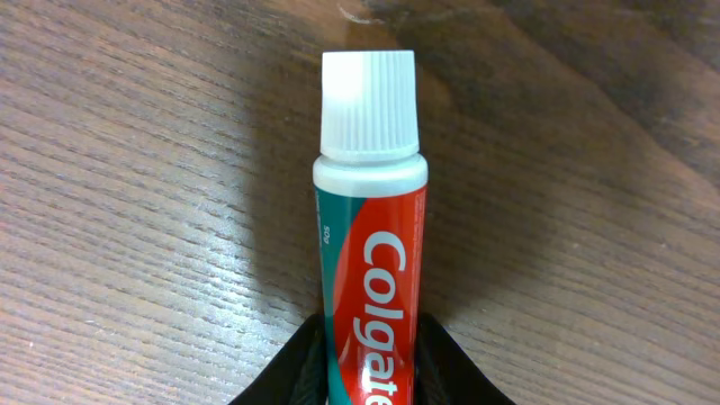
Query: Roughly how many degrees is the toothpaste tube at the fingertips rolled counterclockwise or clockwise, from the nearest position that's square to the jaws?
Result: 0°
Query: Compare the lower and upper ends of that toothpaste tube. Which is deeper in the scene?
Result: The lower end
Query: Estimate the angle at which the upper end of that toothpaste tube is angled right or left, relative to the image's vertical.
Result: 1° right
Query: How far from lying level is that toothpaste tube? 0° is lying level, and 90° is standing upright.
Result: 3°
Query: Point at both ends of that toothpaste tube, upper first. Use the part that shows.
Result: column 372, row 51 and column 368, row 404
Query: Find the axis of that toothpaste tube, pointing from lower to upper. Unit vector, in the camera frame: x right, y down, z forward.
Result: [0.00, -0.96, -0.27]
